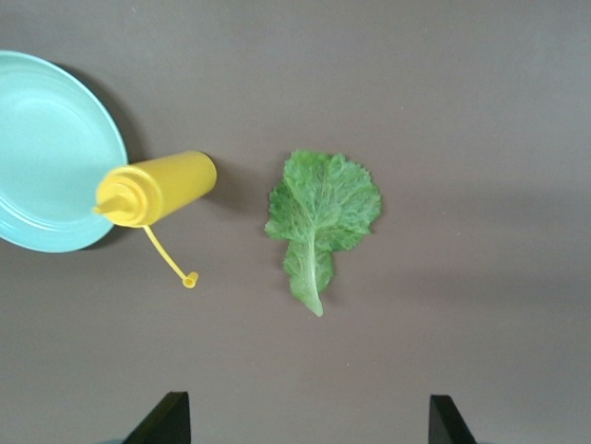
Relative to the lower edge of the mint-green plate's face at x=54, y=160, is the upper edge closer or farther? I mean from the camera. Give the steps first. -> Normal (right, down, forward): x=-0.13, y=0.27, z=-0.95
Result: closer
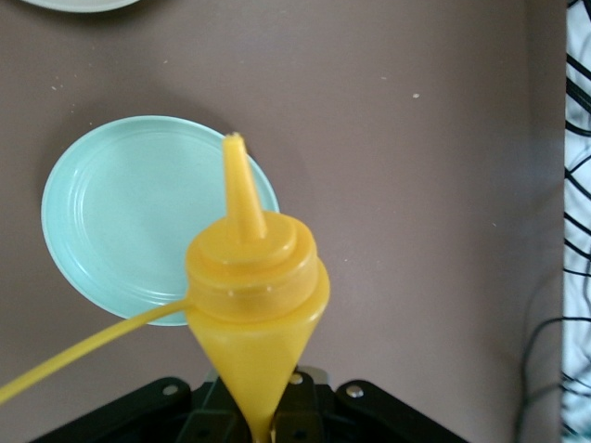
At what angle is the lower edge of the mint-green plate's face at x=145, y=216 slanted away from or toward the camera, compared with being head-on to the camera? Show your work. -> Normal (right, down, forward): x=0.18, y=0.41, z=-0.90
Result: 24° away from the camera
